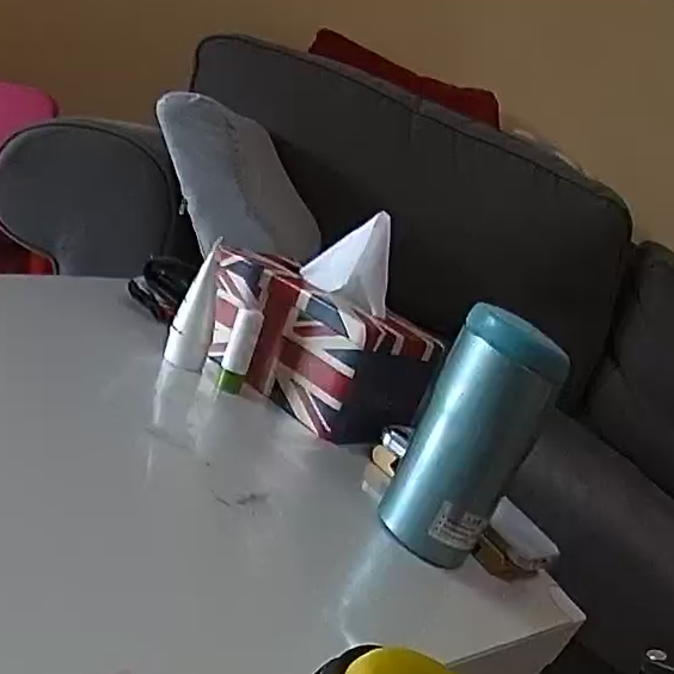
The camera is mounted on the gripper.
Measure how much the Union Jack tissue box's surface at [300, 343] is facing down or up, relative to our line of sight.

up by 3 degrees

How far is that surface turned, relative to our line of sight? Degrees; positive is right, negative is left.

-39

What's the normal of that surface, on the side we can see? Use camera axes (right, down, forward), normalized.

[-0.59, -0.05, -0.81]

